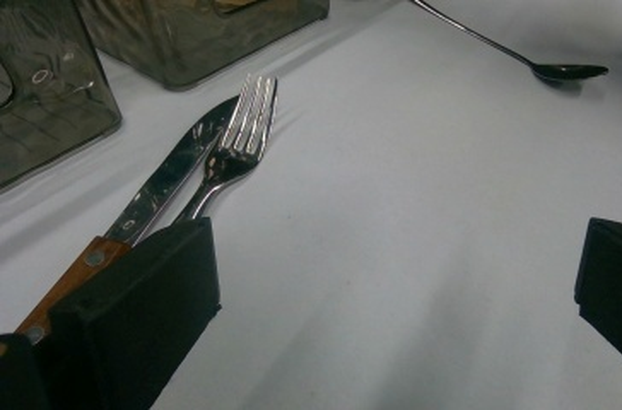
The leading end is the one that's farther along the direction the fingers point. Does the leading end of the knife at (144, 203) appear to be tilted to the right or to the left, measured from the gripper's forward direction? to the right
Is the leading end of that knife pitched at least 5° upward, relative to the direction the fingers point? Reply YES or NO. YES
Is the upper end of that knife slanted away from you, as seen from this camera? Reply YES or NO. YES
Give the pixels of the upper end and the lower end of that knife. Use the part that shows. (238, 98) and (23, 339)
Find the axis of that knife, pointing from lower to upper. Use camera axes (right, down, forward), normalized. x=0.28, y=-0.68, z=0.68
